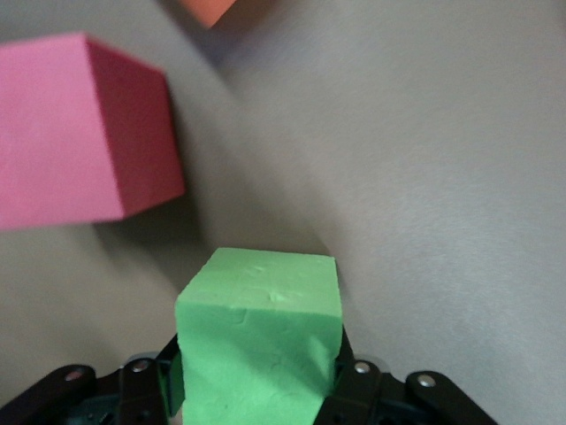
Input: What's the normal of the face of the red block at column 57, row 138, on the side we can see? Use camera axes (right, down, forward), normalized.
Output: [-0.08, 0.20, -0.98]
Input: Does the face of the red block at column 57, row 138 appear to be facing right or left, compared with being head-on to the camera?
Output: Left.
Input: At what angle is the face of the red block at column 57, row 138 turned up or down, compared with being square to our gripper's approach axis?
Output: 7 deg down.
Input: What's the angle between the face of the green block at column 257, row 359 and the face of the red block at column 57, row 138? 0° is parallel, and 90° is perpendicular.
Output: 1 deg.
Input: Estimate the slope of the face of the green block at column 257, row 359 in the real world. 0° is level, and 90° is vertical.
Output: 1 deg.
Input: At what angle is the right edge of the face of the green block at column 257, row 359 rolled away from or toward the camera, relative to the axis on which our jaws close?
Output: 5 deg toward.
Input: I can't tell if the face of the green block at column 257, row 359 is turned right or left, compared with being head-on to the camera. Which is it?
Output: Left.
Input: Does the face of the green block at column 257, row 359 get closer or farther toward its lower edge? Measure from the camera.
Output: Farther.
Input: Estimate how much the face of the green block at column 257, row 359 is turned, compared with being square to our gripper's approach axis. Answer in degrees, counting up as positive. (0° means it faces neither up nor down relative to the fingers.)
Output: -7
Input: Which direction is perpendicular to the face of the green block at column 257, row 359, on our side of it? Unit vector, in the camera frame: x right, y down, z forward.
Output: [-0.10, 0.20, -0.98]
